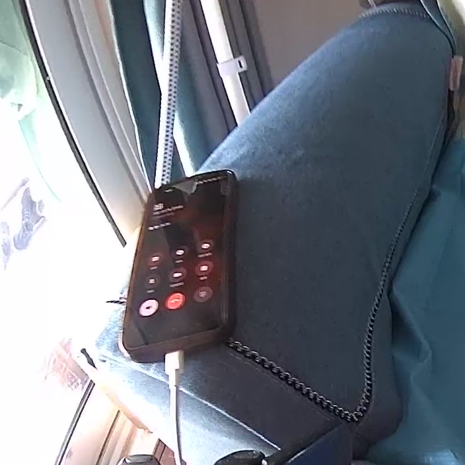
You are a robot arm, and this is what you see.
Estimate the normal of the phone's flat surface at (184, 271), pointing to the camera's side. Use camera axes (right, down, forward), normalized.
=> (-0.26, -0.73, -0.63)
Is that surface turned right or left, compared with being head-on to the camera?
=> left
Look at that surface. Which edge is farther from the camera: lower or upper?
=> the upper edge
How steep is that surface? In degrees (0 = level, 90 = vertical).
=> 9°
